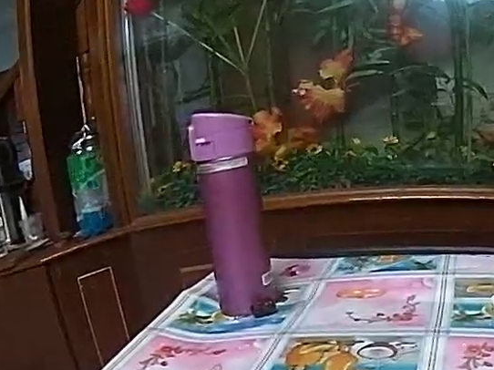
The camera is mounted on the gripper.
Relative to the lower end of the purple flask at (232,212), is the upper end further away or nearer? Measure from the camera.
Nearer.
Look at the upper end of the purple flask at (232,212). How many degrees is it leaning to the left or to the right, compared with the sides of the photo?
Left by 10°.
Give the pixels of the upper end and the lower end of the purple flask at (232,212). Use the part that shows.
(216,107) and (251,318)
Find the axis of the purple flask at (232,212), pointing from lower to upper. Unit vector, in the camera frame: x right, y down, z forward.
(-0.17, -0.98, -0.13)
